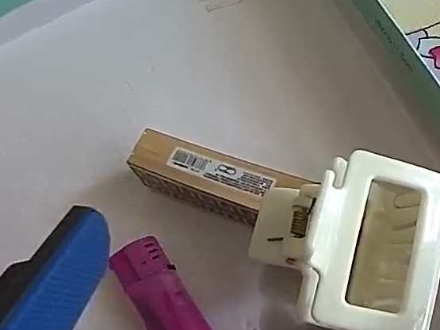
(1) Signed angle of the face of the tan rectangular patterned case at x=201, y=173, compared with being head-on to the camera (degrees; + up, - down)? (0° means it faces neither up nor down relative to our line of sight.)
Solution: 25
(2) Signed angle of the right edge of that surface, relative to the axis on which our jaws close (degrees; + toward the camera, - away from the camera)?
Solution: 5
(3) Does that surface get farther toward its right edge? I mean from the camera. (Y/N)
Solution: N
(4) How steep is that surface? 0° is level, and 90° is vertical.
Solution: 3°
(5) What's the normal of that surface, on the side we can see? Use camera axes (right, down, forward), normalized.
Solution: [-0.23, -0.43, -0.87]
